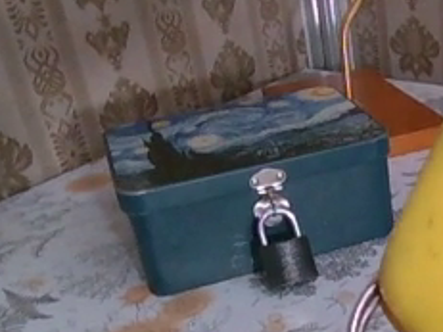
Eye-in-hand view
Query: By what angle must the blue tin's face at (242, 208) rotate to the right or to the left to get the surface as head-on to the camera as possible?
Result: Turn it 14 degrees left.
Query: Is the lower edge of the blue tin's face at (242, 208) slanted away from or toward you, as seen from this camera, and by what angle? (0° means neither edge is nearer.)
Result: 25 degrees away.
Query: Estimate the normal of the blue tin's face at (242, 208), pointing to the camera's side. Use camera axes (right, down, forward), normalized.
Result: [0.20, 0.37, -0.91]
